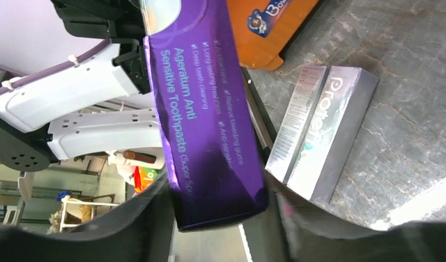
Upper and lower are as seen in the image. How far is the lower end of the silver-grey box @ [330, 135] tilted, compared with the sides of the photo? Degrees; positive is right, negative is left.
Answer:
-21
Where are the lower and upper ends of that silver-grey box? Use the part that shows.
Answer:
[305, 198] and [356, 67]
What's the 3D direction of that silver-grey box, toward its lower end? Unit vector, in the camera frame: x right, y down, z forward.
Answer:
(-0.30, 0.94, 0.14)
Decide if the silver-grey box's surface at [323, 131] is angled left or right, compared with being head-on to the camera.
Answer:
left
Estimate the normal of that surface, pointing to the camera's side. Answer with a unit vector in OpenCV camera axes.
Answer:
(-0.84, -0.20, -0.50)
